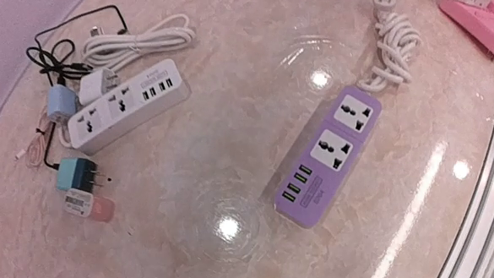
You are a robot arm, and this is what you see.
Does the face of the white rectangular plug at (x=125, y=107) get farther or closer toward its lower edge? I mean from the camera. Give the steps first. Normal (right, down, forward): x=-0.10, y=-0.34, z=-0.93
Result: closer
